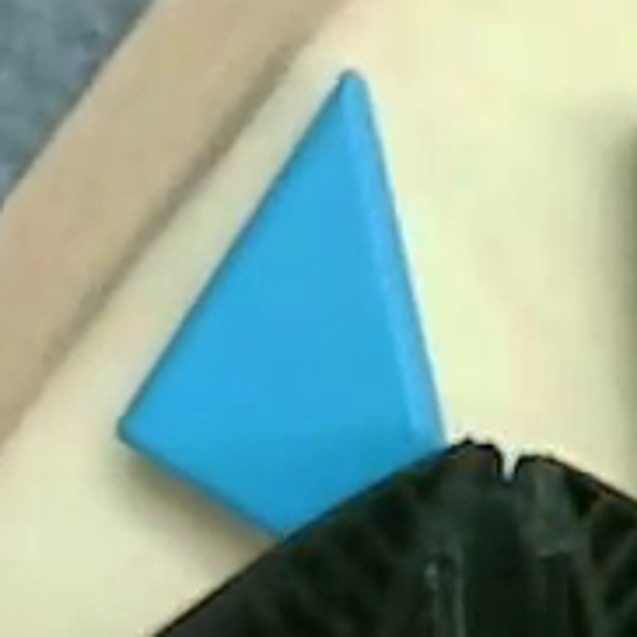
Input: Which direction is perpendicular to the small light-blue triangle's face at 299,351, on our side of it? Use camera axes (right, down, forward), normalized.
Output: [-0.18, 0.08, -0.98]
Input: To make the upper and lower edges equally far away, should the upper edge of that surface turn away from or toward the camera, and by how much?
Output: Turn it 6 degrees away from the camera
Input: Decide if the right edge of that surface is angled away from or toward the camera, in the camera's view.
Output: Toward
